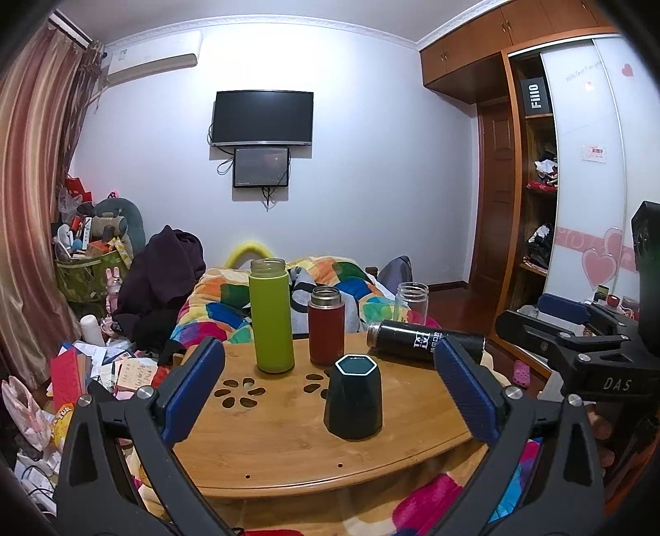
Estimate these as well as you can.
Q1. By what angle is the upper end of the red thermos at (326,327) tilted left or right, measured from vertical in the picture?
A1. Left by 1°.

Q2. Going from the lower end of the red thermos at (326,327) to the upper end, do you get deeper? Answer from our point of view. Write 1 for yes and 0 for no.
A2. 0

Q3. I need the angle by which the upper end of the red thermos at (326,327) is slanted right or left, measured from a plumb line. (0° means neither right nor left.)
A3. Left by 1°.

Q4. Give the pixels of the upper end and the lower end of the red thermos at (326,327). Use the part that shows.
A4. (325,285) and (327,368)

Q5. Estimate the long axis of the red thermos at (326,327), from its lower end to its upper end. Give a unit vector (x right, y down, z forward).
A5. (-0.01, -0.99, -0.14)

